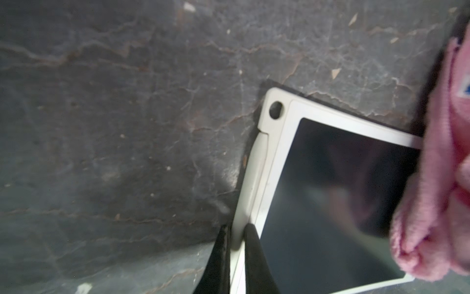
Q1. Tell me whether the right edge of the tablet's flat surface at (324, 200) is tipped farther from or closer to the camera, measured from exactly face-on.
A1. farther from the camera

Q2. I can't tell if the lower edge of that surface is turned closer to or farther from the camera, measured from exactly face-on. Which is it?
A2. farther from the camera

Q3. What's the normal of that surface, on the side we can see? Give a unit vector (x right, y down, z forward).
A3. [0.25, 0.30, -0.92]

